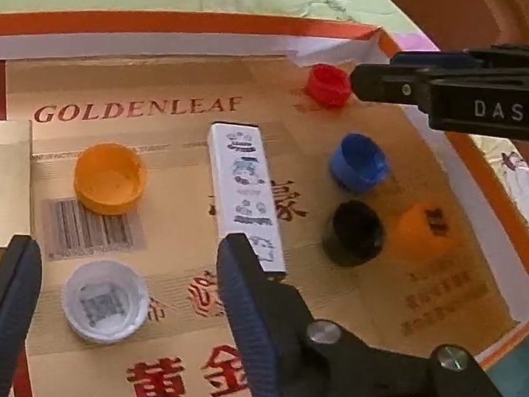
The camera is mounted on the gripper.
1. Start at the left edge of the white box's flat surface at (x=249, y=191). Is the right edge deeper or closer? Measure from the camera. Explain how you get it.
Normal (right, down, forward): (0.35, -0.53, -0.77)
Result: Deeper
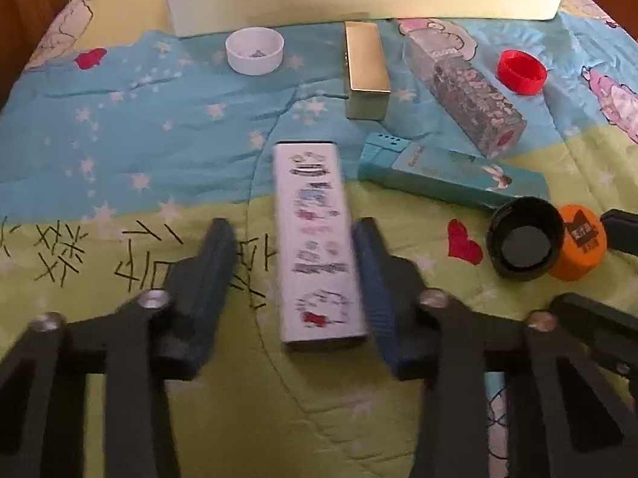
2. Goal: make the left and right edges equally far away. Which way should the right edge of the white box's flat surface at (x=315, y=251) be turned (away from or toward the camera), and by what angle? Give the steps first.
Normal (right, down, forward): (0.07, -0.47, -0.88)
Result: Turn it 4 deg toward the camera
